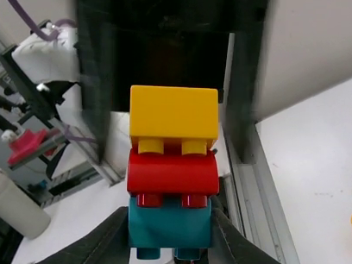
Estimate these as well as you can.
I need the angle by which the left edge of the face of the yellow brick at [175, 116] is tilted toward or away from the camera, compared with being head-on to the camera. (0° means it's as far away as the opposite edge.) toward by 4°
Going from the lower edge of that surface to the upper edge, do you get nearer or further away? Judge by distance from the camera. further away
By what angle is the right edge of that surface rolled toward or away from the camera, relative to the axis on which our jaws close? away by 5°
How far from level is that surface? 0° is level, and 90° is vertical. 55°
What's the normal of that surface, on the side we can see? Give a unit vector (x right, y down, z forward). x=0.06, y=-0.24, z=-0.97
